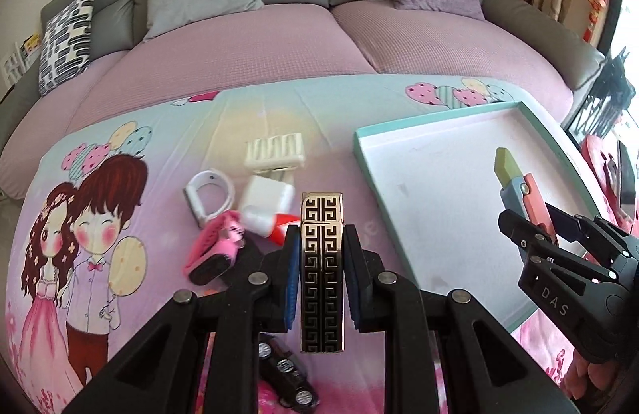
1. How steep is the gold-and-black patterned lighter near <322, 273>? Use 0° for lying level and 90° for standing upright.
12 deg
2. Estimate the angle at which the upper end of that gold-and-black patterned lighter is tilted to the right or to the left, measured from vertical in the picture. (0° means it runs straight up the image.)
Right by 1 deg
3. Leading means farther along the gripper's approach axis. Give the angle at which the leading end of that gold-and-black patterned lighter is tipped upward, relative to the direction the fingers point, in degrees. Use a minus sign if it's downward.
50
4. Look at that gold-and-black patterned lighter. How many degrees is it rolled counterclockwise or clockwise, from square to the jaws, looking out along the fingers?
CW by 1 deg
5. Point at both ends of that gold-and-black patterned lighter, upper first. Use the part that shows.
<323, 192> and <320, 353>
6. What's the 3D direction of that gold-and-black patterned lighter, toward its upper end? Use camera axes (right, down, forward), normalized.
x=0.02, y=-0.96, z=0.27
